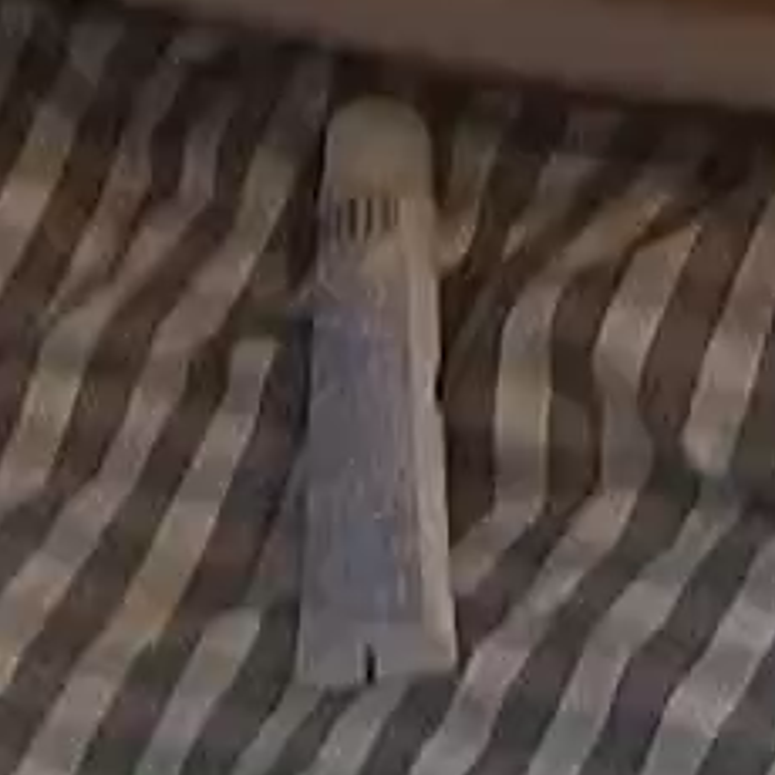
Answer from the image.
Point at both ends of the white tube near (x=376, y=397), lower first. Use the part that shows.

(x=377, y=693) and (x=378, y=96)

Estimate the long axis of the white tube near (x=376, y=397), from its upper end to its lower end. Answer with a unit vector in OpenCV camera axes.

[-0.01, 0.94, -0.34]

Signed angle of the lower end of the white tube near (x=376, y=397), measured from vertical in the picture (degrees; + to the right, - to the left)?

0

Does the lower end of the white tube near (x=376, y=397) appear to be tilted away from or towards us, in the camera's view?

towards us

